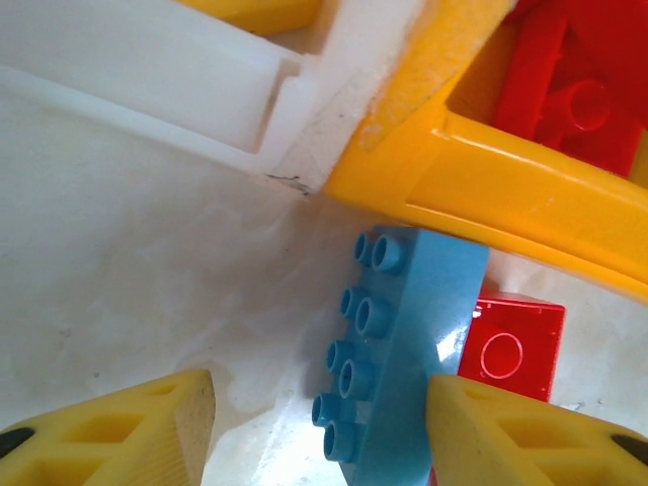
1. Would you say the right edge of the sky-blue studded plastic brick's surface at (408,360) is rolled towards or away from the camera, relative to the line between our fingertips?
away
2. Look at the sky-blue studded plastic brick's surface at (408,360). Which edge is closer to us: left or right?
left
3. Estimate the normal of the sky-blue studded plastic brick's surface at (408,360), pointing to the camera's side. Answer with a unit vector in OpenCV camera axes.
x=0.17, y=0.06, z=-0.98
